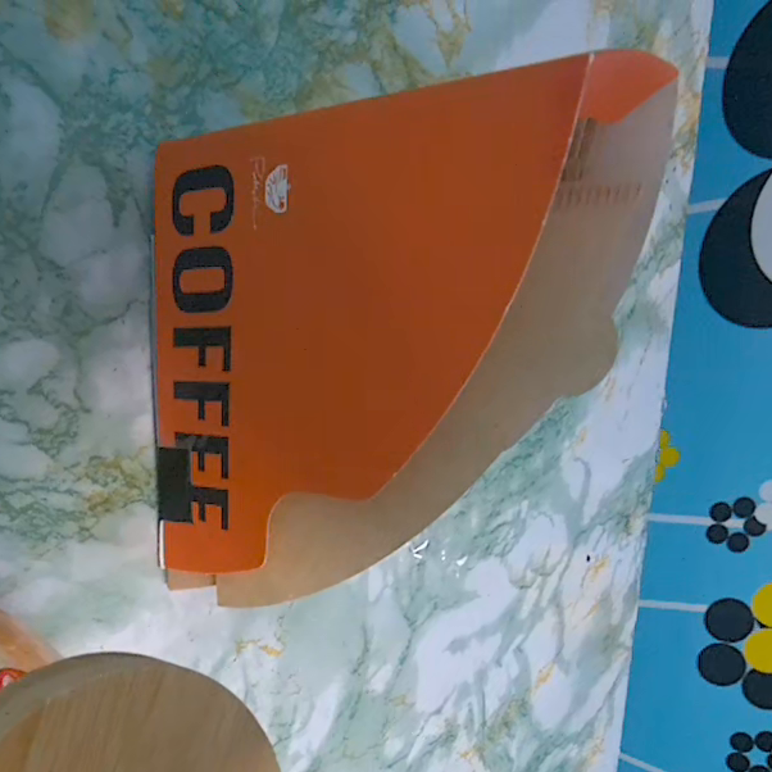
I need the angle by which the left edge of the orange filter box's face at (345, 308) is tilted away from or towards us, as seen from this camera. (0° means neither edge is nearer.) Away by 34°
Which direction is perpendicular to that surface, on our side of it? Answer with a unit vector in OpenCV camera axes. x=-0.53, y=0.03, z=-0.85
